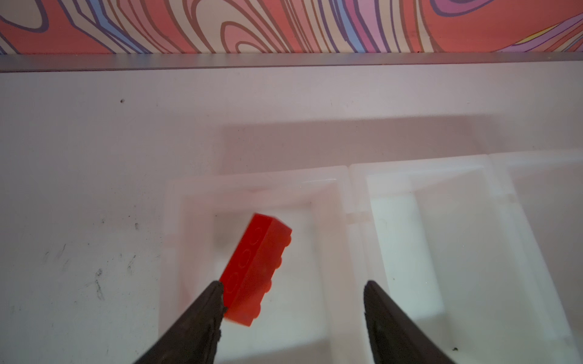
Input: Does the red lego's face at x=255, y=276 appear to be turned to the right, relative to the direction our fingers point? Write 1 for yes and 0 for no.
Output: 1
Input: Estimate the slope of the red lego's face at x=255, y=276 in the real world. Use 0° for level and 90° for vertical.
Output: 25°
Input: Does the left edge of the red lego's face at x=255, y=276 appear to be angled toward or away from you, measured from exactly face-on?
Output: toward
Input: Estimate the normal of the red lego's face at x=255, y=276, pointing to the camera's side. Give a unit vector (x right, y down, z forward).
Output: (0.52, -0.10, -0.85)
